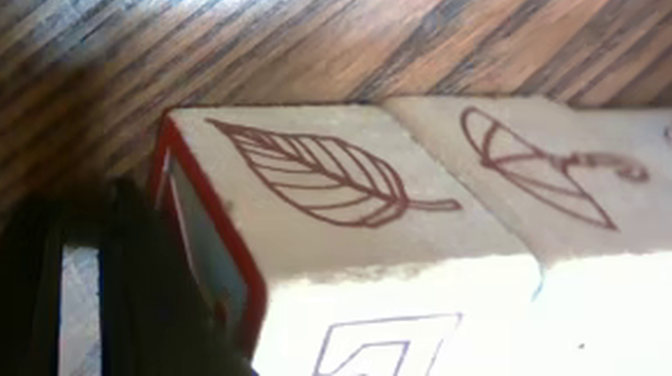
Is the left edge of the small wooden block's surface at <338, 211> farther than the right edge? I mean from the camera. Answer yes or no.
No
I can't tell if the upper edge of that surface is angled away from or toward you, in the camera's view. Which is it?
Away from me
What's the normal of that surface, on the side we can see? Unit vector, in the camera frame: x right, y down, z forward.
[0.27, -0.81, -0.53]
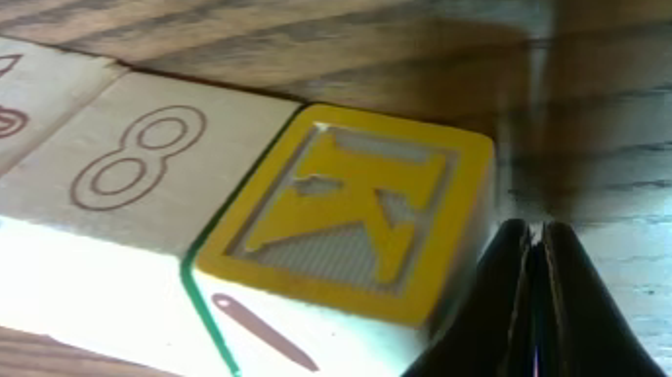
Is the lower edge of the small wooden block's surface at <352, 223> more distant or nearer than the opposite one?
Nearer
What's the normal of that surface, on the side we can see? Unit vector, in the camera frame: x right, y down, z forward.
[-0.19, -0.59, -0.79]
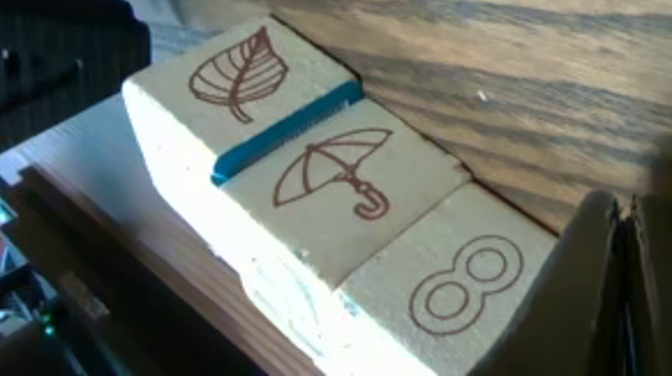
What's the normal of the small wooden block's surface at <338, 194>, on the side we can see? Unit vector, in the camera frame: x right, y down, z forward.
[-0.11, -0.67, -0.74]
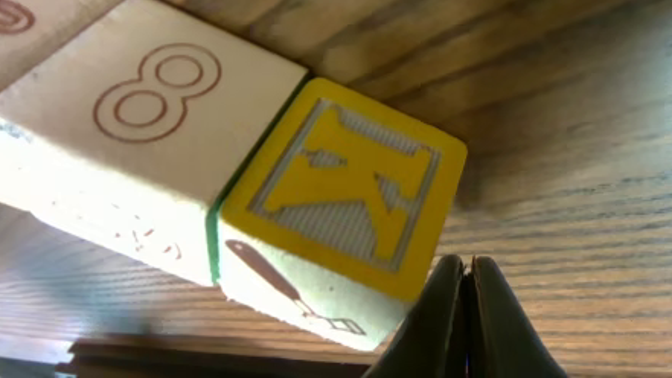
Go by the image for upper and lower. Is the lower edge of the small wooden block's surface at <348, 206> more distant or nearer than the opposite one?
Nearer
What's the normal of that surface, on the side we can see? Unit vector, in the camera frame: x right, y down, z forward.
[0.05, -0.39, -0.92]
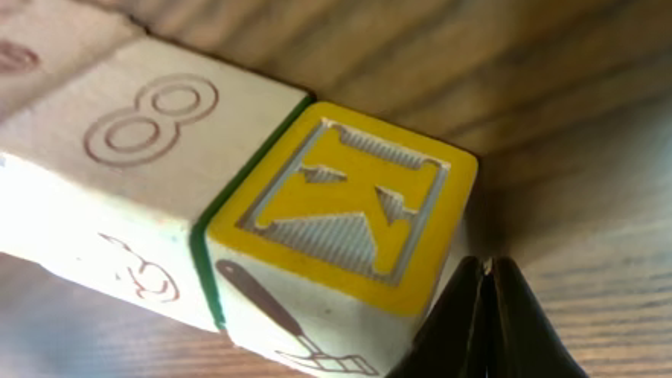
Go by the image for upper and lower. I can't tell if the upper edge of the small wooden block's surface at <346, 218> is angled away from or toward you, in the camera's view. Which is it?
Away from me
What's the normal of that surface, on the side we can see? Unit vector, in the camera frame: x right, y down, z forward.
[-0.01, -0.53, -0.85]
